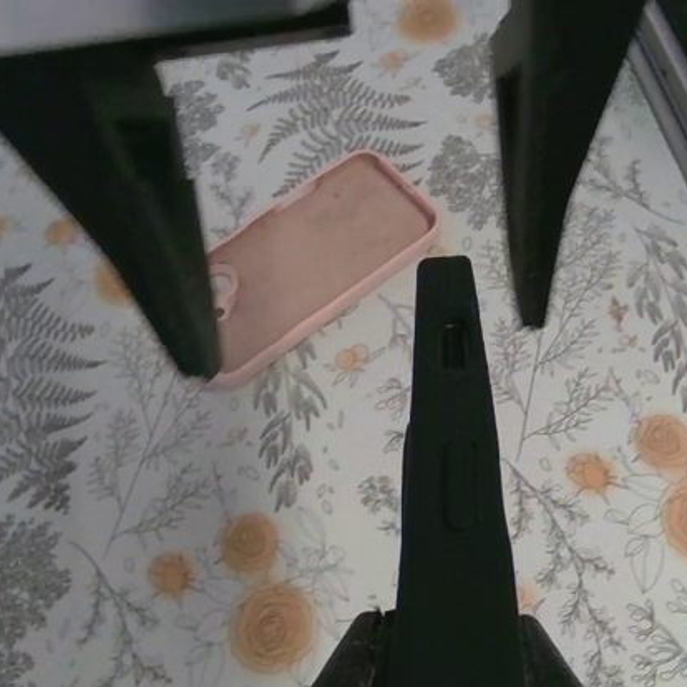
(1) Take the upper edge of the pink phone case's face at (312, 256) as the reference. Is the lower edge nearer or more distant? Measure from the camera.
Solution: nearer
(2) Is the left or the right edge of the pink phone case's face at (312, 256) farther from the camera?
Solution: left
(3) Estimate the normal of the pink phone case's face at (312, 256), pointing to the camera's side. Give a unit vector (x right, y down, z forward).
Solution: (-0.16, -0.44, -0.88)
